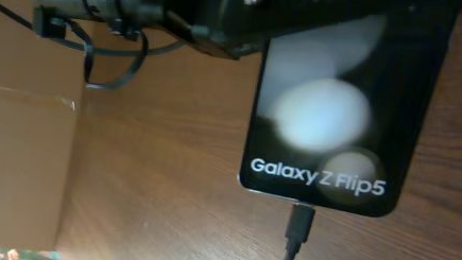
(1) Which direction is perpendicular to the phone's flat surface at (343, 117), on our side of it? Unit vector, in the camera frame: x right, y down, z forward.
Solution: x=-0.30, y=0.01, z=-0.96
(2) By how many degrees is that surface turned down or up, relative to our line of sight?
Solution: 1 degree up
